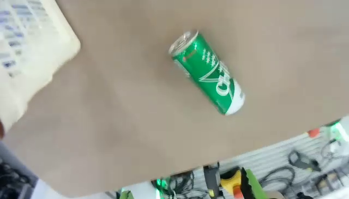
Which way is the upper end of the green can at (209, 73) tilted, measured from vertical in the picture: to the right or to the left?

left

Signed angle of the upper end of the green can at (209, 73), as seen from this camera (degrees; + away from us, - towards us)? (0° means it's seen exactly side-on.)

-23

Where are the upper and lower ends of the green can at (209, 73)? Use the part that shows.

(179, 37) and (237, 110)

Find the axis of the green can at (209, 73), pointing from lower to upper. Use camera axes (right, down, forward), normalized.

(-0.64, -0.68, -0.36)

